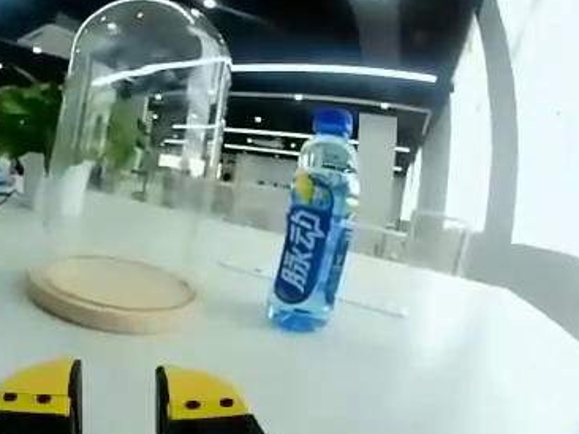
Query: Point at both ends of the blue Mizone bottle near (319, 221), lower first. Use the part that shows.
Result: (295, 331) and (328, 108)
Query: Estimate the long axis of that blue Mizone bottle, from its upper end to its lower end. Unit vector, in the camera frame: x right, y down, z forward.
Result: [-0.15, 0.99, 0.02]
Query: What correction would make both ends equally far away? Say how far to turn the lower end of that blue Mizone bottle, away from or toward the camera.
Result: Turn it toward the camera by 1°.
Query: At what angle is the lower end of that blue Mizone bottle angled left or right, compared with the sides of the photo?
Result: Left by 9°.
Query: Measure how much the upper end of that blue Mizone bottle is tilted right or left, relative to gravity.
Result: Left by 2°.
